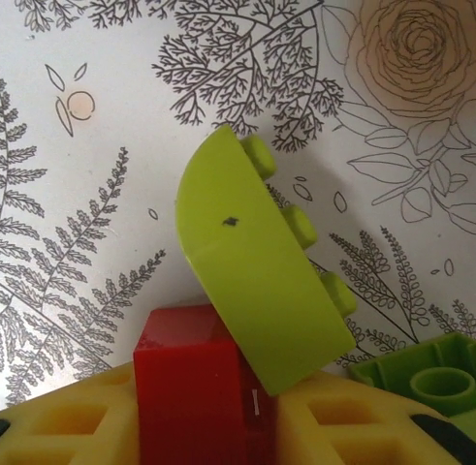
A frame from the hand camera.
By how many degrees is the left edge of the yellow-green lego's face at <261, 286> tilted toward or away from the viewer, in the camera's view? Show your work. Normal (right, down, forward): x=0.02, y=0.06, z=-1.00
Result: 5° toward the viewer
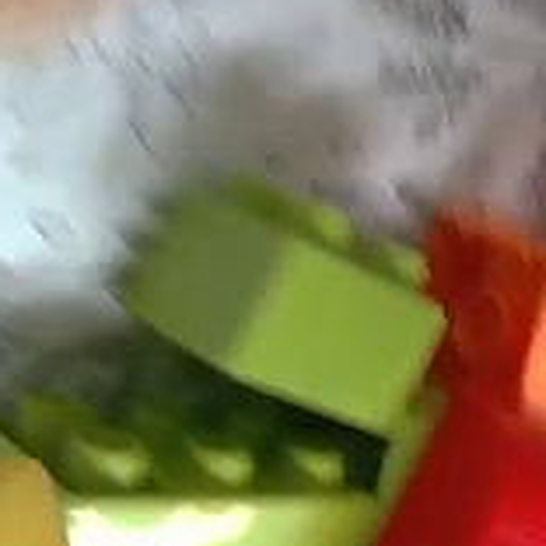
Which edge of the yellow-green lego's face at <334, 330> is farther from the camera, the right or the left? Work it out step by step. Normal (right, down, forward): x=0.51, y=0.27, z=-0.82
Result: the right edge
